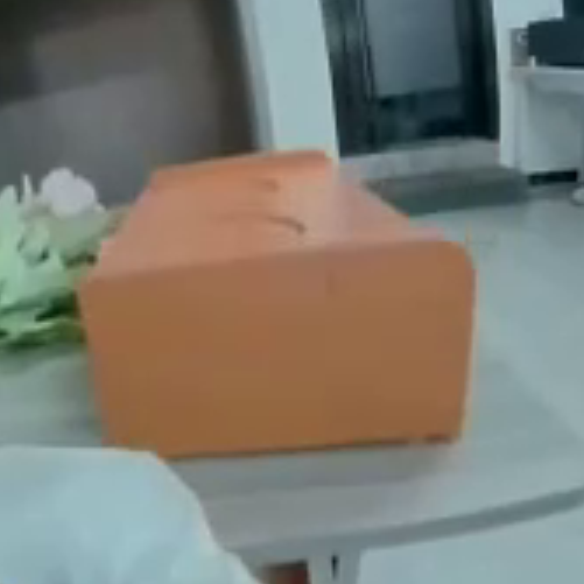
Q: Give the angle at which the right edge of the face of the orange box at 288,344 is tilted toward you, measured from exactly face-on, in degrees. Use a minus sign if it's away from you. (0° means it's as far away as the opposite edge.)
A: -6
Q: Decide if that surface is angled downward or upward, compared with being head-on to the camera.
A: Downward
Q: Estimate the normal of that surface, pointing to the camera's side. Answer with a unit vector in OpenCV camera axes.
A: (0.11, 0.31, -0.94)
